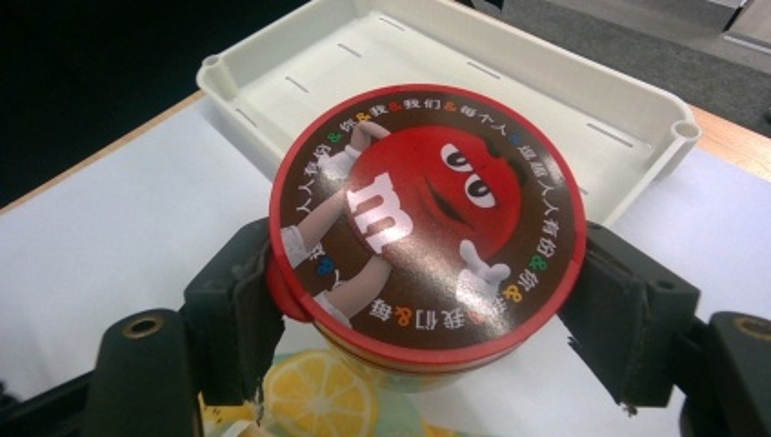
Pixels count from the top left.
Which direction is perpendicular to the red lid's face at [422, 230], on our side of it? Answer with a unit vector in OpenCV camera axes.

[0.01, -0.44, -0.90]

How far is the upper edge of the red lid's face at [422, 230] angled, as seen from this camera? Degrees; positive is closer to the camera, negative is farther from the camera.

-24

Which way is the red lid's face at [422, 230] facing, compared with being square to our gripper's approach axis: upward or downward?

Upward

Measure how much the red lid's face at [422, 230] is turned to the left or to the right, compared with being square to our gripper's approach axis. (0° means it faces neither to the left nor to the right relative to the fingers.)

0 deg

